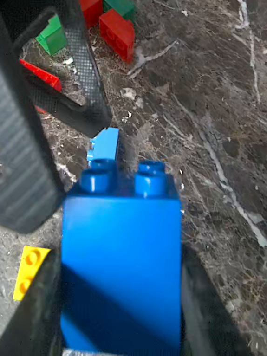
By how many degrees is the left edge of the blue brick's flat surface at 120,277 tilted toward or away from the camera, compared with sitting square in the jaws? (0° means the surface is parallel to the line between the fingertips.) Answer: 3° away from the camera.
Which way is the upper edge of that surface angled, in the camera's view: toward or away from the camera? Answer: Toward the camera.
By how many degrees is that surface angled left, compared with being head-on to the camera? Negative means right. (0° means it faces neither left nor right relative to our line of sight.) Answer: 3
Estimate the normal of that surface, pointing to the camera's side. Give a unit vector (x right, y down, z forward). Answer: x=0.00, y=0.17, z=-0.99
